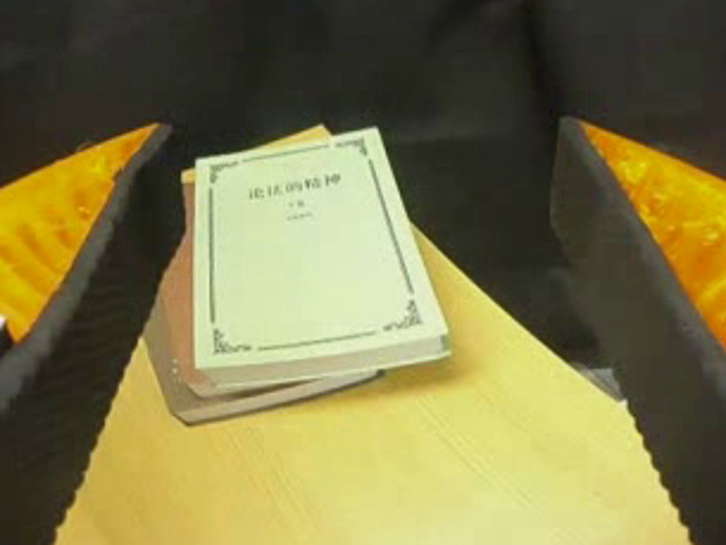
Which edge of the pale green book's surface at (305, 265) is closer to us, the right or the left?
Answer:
Right.
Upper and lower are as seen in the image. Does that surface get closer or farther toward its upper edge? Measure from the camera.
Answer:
Farther.
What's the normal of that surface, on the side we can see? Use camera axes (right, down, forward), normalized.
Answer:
x=-0.19, y=-0.53, z=-0.83
